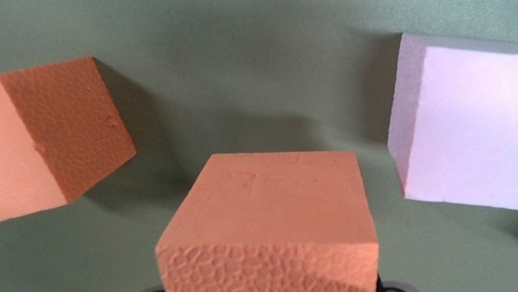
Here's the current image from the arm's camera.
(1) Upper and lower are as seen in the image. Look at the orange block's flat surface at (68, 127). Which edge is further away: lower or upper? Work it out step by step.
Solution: Normal (right, down, forward): [0.92, -0.26, -0.31]
Result: The upper edge.
